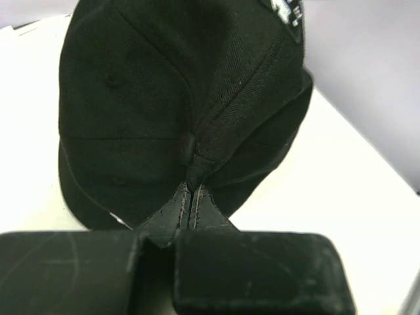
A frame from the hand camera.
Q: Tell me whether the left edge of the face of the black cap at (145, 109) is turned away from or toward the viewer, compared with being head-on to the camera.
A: Away from the viewer
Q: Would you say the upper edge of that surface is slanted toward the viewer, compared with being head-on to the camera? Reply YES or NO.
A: YES
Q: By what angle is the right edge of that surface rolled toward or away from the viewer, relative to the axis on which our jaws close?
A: 18° toward the viewer
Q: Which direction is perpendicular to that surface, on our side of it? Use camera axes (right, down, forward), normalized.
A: (-0.29, 0.28, -0.91)
